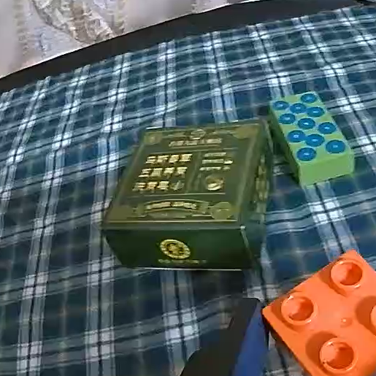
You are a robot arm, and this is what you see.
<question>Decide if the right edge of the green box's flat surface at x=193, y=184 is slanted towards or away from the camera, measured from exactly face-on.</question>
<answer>Towards the camera</answer>
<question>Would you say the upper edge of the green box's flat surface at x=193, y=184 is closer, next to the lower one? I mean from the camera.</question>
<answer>No</answer>
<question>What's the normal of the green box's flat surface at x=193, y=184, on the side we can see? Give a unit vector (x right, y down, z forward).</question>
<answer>(-0.29, -0.69, -0.67)</answer>
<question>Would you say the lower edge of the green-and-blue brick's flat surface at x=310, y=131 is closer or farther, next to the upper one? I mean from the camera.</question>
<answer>Closer</answer>
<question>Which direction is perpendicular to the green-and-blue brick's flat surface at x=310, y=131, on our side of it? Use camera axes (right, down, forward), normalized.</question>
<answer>(-0.25, -0.69, -0.68)</answer>
